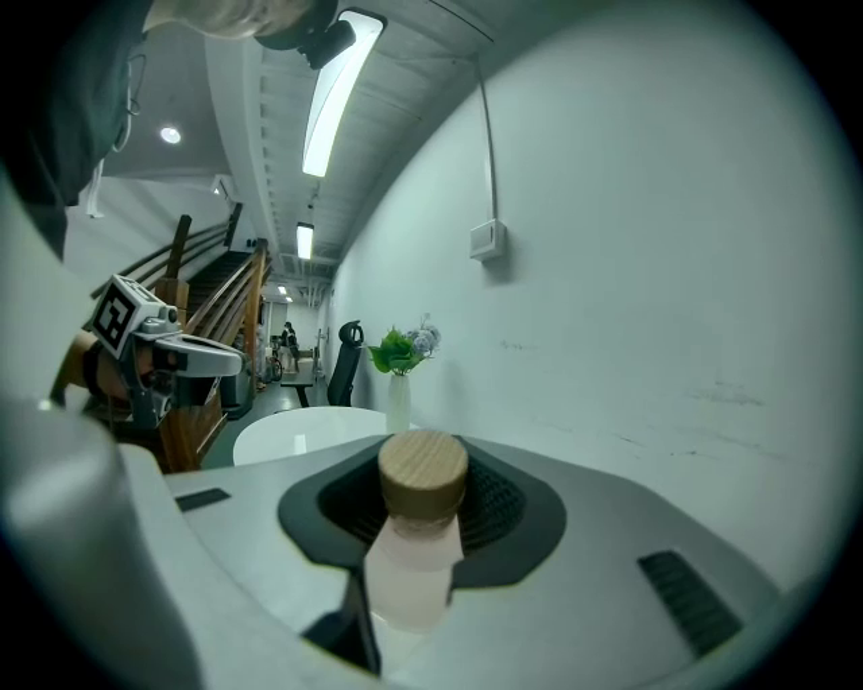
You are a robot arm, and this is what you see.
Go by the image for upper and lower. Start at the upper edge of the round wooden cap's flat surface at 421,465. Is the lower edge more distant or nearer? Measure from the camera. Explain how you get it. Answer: Normal (right, down, forward): (0.06, -0.92, -0.39)
Result: nearer
